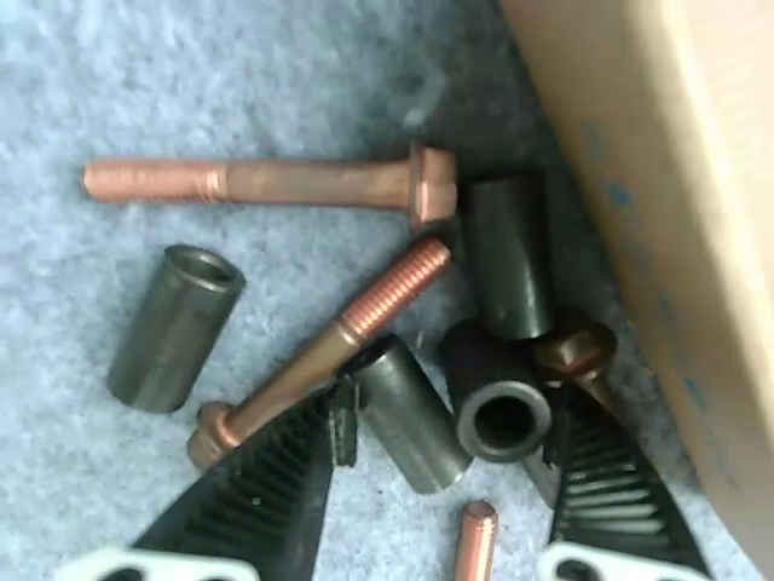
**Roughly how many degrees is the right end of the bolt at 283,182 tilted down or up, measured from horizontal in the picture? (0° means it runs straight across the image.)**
down by 1°

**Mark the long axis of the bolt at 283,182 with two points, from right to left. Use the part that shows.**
457,186 and 82,178

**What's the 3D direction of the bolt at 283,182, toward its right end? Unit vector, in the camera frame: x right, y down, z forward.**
(1.00, 0.03, -0.07)

